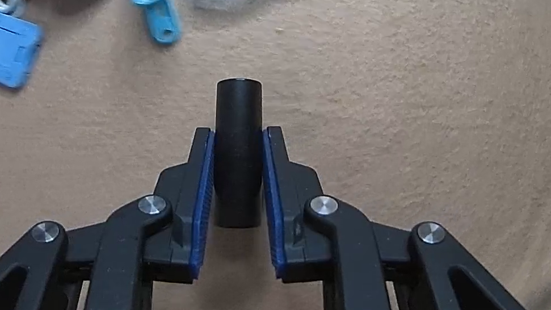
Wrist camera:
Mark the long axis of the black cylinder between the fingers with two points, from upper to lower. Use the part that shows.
(237, 78) and (238, 227)

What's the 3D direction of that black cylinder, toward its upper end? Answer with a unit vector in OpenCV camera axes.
[-0.01, -1.00, -0.08]

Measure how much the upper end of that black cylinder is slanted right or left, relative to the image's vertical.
0 degrees

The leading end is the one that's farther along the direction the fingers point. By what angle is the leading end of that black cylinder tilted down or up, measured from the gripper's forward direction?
62 degrees up

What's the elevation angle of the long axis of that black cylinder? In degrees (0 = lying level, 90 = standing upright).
9 degrees

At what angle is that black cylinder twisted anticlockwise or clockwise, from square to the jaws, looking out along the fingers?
0 degrees

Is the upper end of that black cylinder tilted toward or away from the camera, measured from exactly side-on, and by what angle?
4 degrees toward the camera

